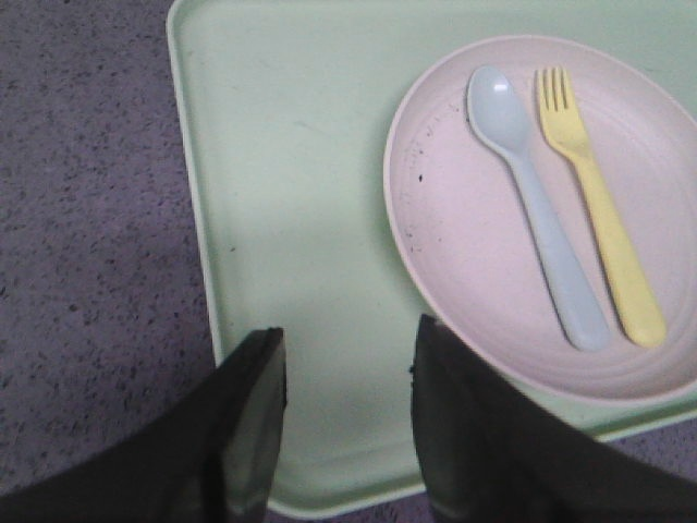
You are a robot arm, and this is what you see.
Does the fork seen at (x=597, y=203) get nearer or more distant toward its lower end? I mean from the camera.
nearer
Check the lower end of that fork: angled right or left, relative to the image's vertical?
right
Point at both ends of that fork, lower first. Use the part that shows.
(x=654, y=346) and (x=544, y=68)
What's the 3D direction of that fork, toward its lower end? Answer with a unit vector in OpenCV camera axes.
[0.22, 0.94, -0.26]
